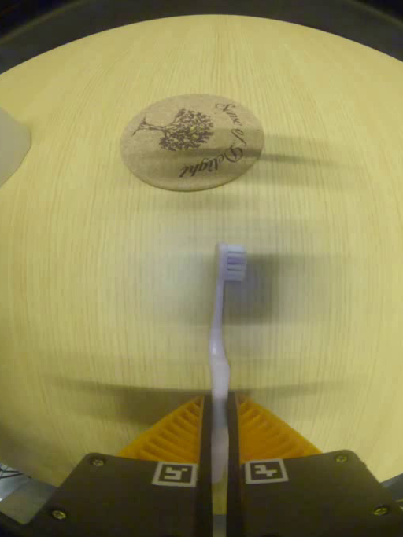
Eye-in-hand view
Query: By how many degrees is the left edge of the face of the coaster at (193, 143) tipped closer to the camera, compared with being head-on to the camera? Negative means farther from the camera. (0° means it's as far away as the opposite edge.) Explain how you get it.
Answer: Normal (right, down, forward): x=-0.05, y=-0.05, z=-1.00
Result: -6
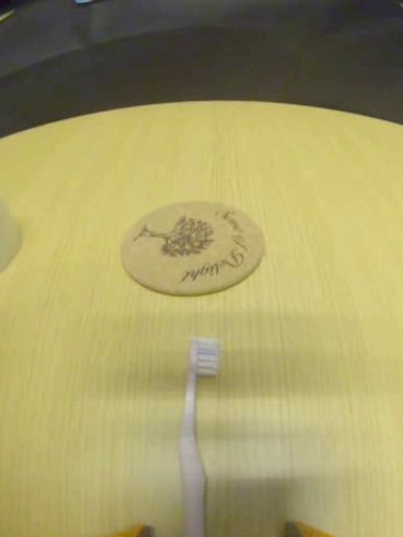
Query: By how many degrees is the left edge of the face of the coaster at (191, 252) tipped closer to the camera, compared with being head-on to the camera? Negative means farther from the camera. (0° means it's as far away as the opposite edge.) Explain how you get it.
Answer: Normal (right, down, forward): x=-0.04, y=-0.67, z=-0.74
Result: -5
